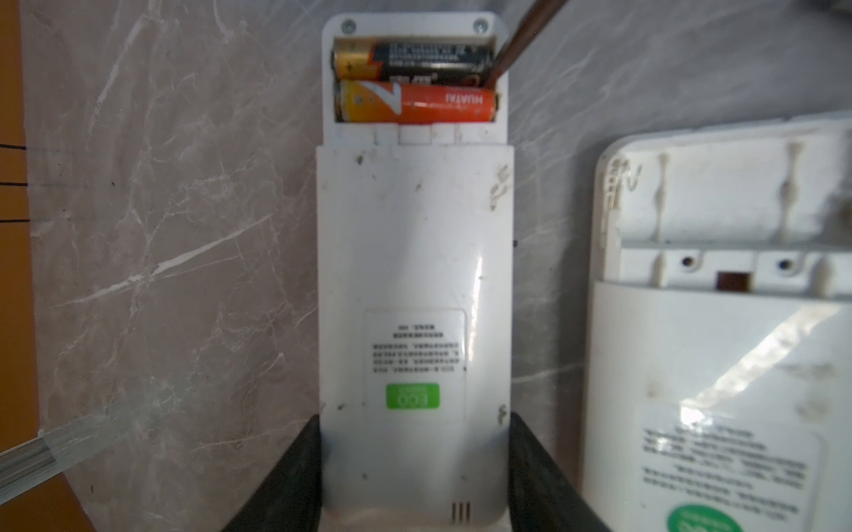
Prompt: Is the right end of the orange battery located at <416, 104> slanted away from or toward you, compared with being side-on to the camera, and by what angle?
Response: 0°

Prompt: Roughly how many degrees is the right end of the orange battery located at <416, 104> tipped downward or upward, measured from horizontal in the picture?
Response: down by 2°

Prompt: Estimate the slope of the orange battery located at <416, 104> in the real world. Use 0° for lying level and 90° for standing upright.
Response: 26°

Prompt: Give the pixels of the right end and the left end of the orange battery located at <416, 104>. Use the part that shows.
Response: <496, 106> and <336, 101>

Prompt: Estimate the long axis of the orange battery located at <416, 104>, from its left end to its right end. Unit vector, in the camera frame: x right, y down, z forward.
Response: x=1.00, y=0.02, z=0.04

